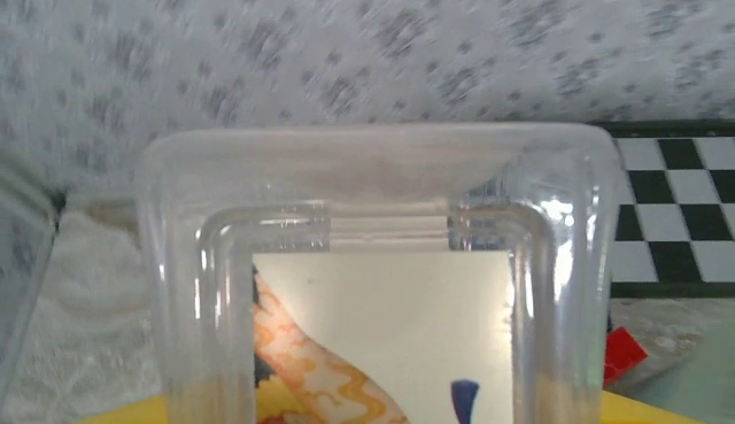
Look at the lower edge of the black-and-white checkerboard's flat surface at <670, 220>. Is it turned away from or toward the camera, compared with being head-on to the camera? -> toward the camera
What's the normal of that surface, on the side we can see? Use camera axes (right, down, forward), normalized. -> x=-0.06, y=-0.50, z=-0.87
